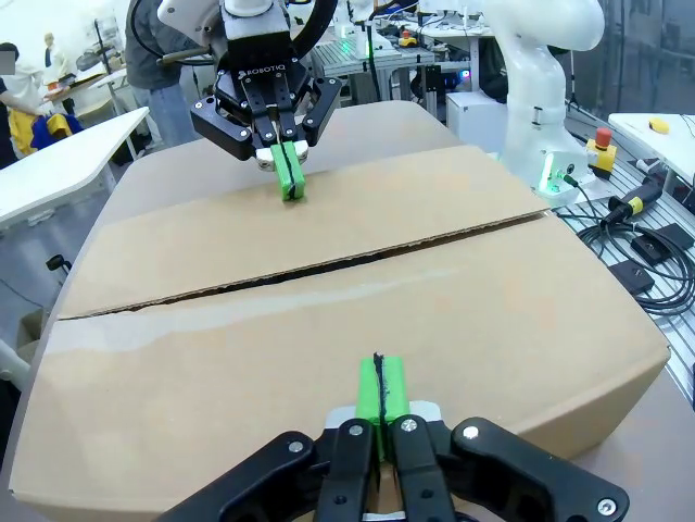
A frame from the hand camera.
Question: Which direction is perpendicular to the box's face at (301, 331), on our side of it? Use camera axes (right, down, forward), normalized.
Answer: x=-0.09, y=-0.71, z=-0.70

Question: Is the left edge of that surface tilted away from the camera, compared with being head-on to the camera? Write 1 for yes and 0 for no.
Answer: 1

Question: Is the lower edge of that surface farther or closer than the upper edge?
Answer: closer

